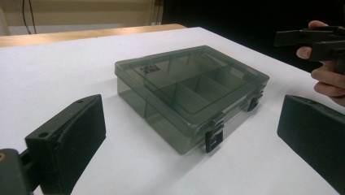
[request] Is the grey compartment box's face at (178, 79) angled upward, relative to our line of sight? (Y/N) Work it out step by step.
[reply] Normal (right, down, forward): x=0.20, y=-0.81, z=-0.56
Result: Y
